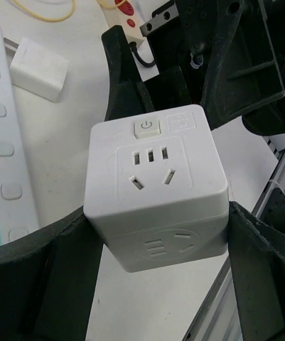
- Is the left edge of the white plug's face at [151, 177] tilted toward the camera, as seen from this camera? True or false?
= false
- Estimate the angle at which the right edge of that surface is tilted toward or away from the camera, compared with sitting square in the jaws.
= 7 degrees toward the camera
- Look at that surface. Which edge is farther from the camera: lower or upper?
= the upper edge
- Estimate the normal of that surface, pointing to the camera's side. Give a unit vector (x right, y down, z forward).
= x=-0.22, y=-0.63, z=-0.74
